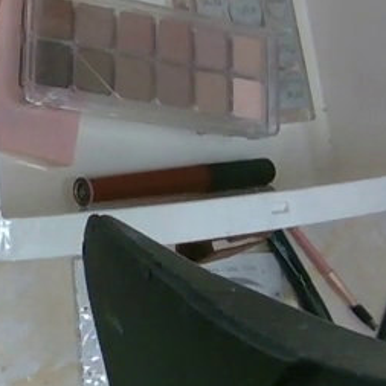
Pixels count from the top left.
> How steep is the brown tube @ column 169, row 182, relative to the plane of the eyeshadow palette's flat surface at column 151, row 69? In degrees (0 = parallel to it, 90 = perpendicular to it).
2 degrees
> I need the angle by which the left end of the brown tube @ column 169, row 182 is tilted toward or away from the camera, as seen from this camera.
39 degrees toward
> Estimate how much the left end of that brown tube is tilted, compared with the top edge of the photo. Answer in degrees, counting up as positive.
-6
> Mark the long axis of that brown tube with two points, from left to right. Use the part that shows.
column 73, row 192 and column 274, row 171
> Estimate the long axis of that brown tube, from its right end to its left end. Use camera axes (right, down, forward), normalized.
x=-0.77, y=0.10, z=-0.64
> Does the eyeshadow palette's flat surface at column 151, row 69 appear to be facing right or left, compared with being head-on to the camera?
right
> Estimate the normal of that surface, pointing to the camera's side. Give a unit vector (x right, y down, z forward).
x=0.66, y=-0.07, z=-0.75
